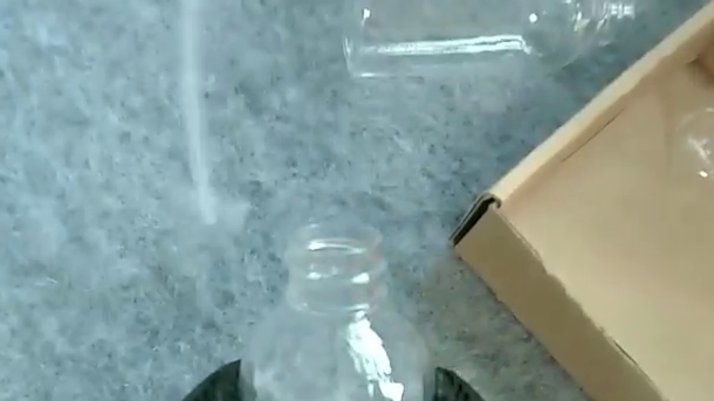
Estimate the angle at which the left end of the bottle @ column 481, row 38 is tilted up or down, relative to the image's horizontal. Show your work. Ends: left column 344, row 45; right column 634, row 31
Result: down by 3 degrees
